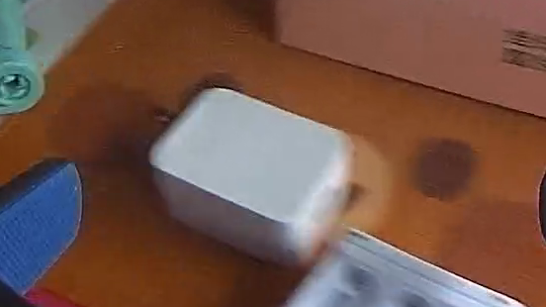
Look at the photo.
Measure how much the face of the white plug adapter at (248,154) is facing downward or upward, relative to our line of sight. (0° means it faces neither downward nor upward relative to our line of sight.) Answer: 39 degrees up.
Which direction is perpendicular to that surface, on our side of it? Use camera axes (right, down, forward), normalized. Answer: x=-0.02, y=-0.64, z=-0.77
